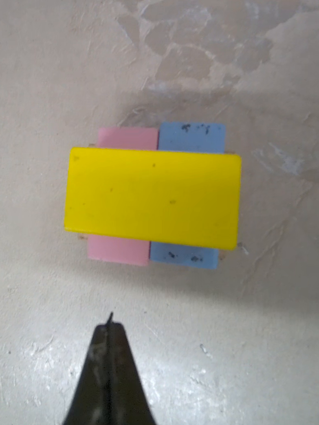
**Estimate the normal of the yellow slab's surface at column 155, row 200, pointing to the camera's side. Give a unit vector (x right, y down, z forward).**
[-0.01, 0.00, -1.00]

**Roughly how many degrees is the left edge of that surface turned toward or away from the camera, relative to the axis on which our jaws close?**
away by 11°

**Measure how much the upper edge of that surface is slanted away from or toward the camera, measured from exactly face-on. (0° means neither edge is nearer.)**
away by 2°

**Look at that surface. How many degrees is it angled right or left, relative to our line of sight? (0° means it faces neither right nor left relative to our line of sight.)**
left by 1°

